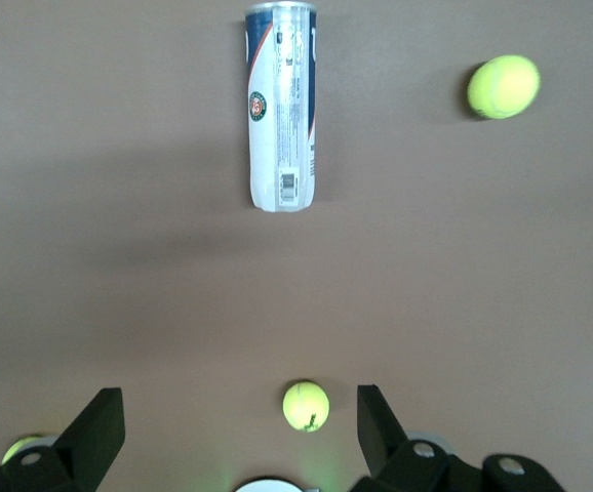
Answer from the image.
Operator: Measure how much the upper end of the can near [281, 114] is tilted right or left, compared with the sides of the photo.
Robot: Left by 1 degree
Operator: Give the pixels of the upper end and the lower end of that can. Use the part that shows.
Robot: [279, 1] and [283, 211]
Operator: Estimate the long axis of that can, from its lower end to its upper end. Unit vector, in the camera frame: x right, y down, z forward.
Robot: (-0.01, -0.94, -0.34)
